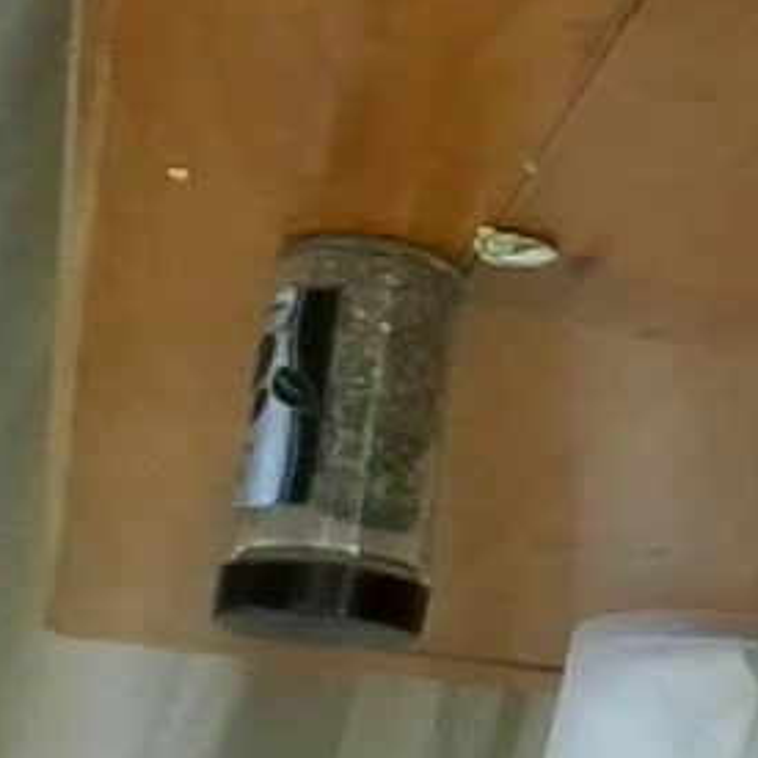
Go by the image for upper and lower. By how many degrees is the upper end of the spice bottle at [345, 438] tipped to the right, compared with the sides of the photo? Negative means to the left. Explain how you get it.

Ends: upper [372, 237]; lower [317, 641]
Result: 8

